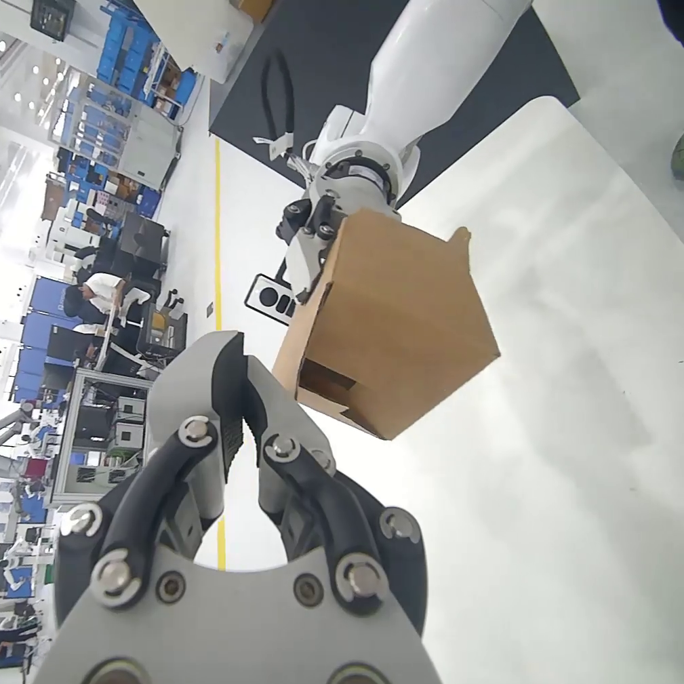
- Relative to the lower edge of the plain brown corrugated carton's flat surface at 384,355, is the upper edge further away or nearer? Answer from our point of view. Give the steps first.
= Normal (right, down, forward): x=-0.07, y=0.57, z=-0.82
Result: nearer
